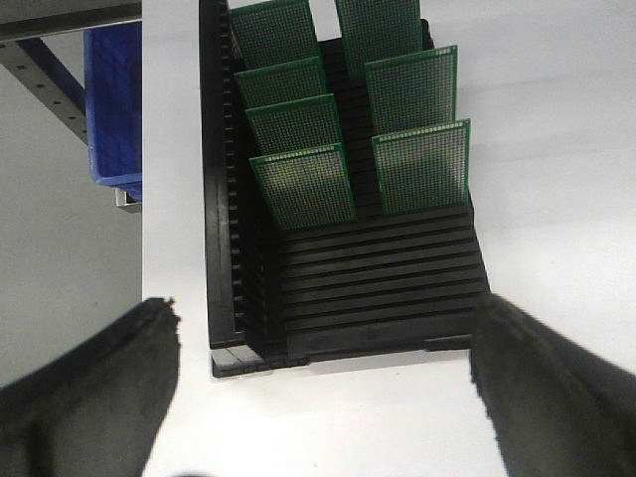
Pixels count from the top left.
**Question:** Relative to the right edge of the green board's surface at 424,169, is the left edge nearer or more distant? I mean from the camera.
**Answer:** nearer

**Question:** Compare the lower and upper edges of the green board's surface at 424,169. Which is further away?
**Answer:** lower

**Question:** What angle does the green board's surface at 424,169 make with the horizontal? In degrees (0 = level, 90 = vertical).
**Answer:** 71 degrees

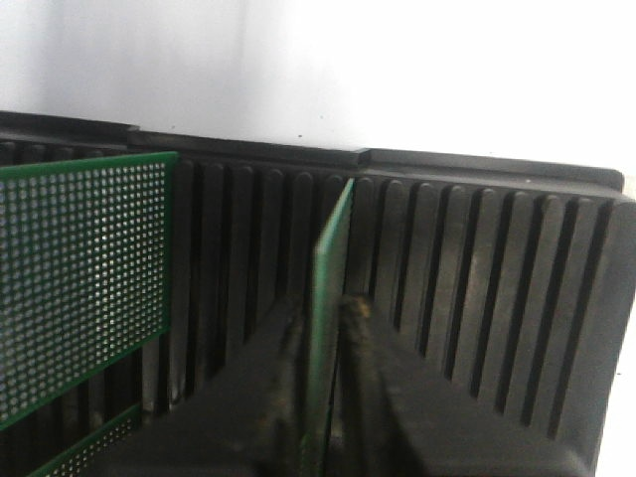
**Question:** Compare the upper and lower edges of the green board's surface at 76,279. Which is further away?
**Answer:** lower

